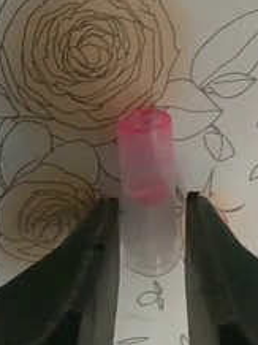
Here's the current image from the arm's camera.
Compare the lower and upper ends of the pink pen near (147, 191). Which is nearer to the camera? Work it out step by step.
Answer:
Ends: upper (143, 109); lower (152, 274)
Axis, lower to upper (right, down, forward): [-0.06, -0.85, -0.52]
Result: the upper end
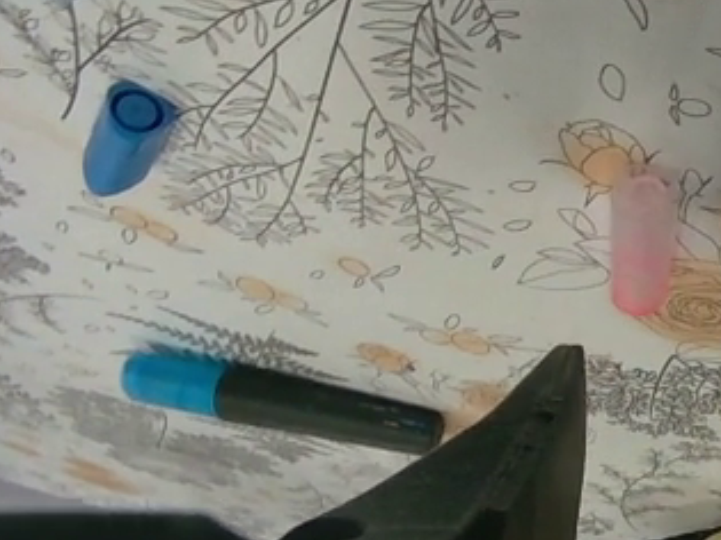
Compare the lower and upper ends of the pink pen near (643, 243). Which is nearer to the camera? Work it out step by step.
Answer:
Ends: upper (646, 172); lower (639, 315)
Axis, lower to upper (right, down, forward): [-0.22, -0.53, -0.82]
Result: the upper end
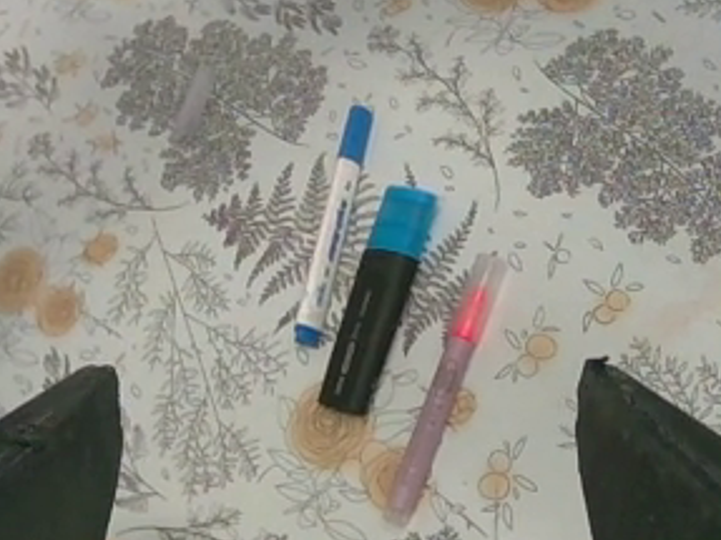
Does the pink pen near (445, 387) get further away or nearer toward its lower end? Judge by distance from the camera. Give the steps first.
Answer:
Ends: lower (394, 520); upper (494, 256)
Axis, upper to lower (right, down, forward): [-0.37, 0.90, -0.22]
Result: nearer
